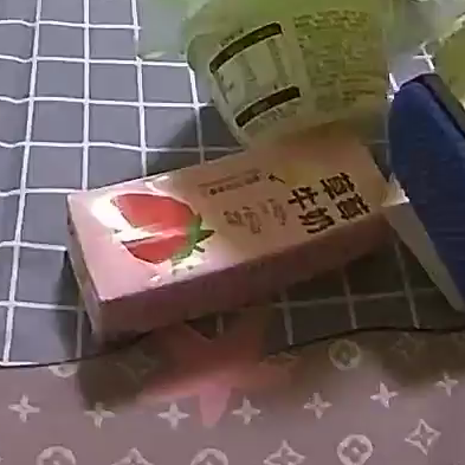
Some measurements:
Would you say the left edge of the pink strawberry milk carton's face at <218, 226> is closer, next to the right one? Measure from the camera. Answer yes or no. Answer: yes
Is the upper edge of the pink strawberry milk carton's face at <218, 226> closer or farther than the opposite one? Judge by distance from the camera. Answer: farther
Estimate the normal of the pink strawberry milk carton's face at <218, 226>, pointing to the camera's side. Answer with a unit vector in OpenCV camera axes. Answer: (0.15, -0.54, -0.83)
